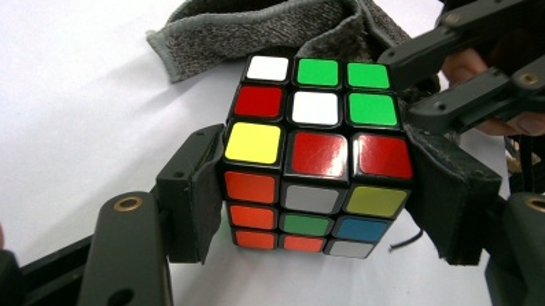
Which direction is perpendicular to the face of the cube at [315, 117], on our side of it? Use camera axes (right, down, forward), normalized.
x=0.01, y=-0.57, z=-0.82
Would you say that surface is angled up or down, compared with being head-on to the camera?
Up
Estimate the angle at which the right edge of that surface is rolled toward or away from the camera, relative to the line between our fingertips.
2 degrees away from the camera
